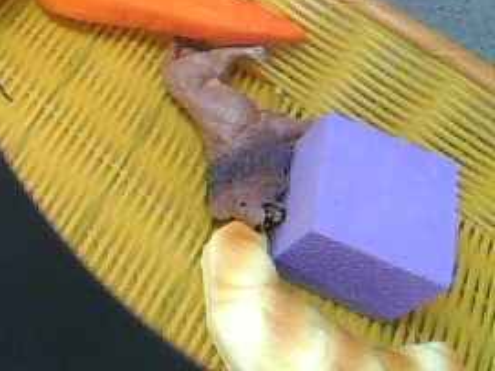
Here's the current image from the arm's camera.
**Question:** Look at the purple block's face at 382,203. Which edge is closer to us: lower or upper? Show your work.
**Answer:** Normal (right, down, forward): [0.35, -0.39, -0.85]
Result: Lower

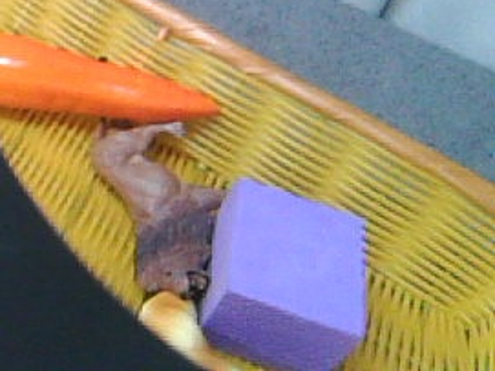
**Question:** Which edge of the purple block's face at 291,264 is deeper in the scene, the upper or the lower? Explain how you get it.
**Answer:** Normal (right, down, forward): [0.32, -0.51, -0.80]
Result: Upper

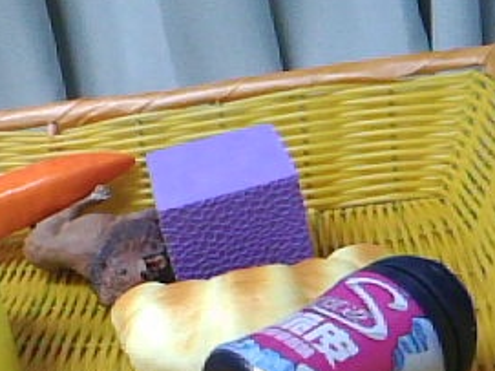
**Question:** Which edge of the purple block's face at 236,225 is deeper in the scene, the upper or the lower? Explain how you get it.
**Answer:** Normal (right, down, forward): [0.17, 0.40, -0.90]
Result: Lower

